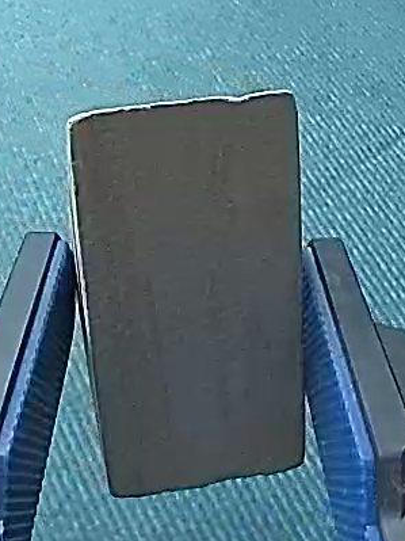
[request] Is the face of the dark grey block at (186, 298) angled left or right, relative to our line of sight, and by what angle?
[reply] Right by 10 deg.
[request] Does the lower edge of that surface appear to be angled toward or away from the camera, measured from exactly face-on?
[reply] Away.
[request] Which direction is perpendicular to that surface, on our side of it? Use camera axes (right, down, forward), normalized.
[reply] [0.18, 0.36, -0.91]
